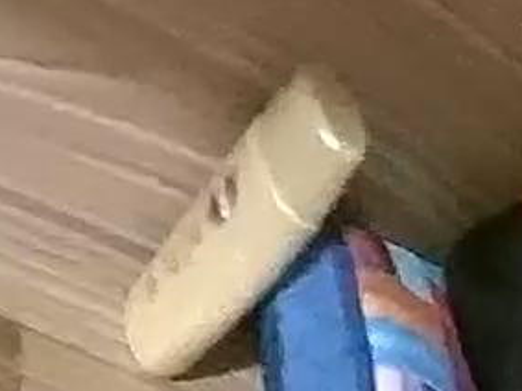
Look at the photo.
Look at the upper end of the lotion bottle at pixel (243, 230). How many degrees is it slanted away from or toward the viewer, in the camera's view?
toward by 30°

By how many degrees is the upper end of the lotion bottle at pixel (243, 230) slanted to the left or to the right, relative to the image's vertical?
right by 37°

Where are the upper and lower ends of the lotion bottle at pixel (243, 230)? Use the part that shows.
(343, 87) and (133, 368)

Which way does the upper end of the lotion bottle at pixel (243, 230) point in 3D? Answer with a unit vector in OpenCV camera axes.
[0.56, -0.69, -0.47]

